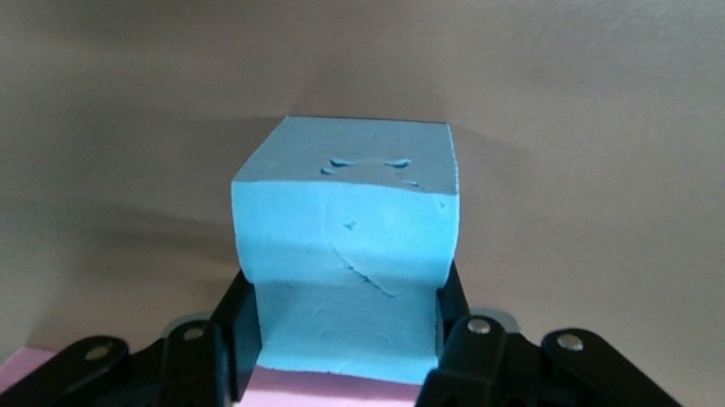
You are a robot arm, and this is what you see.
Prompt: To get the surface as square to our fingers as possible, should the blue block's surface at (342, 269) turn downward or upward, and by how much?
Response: Turn it up by 8°

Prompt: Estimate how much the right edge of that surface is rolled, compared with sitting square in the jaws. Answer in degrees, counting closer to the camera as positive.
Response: 3

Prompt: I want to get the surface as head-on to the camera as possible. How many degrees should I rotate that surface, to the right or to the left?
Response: Turn it right by 8°

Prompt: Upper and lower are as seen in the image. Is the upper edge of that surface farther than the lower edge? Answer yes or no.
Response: No

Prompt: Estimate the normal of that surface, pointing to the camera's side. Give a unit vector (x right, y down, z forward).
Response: [-0.08, 0.44, -0.89]

